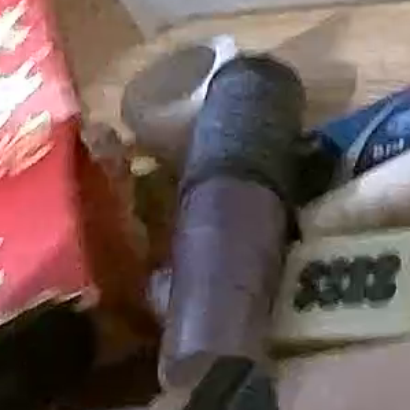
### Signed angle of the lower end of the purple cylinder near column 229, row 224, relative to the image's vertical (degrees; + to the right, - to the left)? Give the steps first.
Ends: lower column 205, row 396; upper column 262, row 52
Result: -9

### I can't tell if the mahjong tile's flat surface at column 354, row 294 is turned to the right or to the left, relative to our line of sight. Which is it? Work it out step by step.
Normal (right, down, forward): (-0.48, -0.63, -0.60)
Result: Left.

